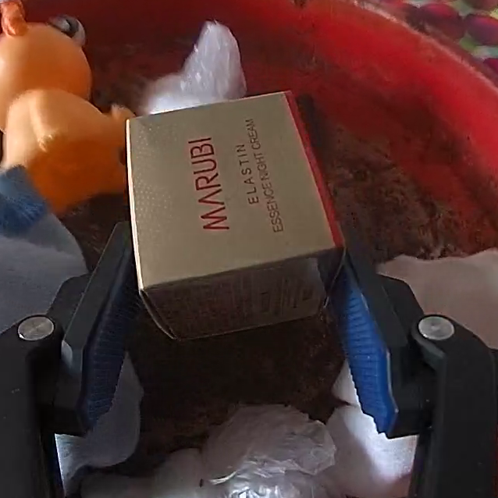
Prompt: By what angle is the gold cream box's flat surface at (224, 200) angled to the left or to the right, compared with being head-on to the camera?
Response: 4 degrees left.

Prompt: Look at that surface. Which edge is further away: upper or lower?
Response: Upper.

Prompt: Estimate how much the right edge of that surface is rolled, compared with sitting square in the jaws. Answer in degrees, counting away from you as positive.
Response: -3

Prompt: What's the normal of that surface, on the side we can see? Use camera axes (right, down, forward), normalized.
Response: [-0.02, -0.39, -0.92]

